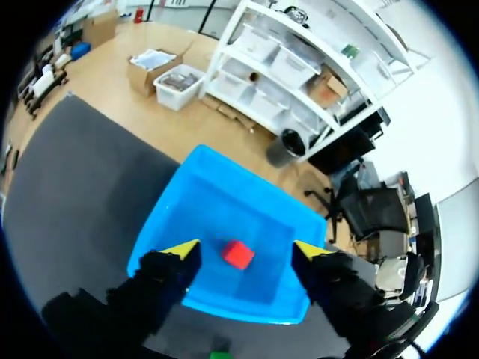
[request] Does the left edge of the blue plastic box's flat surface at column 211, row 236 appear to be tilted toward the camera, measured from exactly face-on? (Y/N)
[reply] Y
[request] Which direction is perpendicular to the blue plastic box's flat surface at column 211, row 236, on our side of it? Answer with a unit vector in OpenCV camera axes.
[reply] [0.40, -0.35, -0.85]
